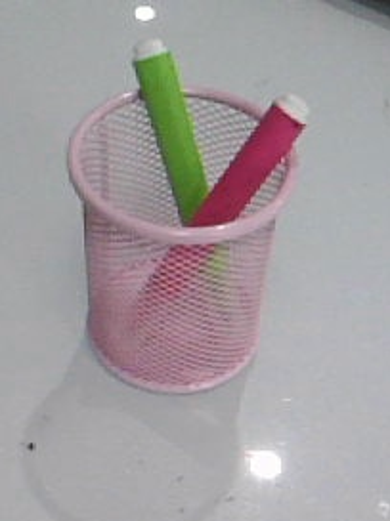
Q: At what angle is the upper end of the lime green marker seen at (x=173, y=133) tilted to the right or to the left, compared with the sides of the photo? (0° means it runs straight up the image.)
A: 17° to the left
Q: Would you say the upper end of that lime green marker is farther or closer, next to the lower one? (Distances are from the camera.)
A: closer
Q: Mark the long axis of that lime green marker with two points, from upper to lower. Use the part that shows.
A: (x=145, y=40) and (x=200, y=219)
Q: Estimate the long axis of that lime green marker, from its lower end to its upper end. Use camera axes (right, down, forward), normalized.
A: (-0.29, -0.91, -0.31)
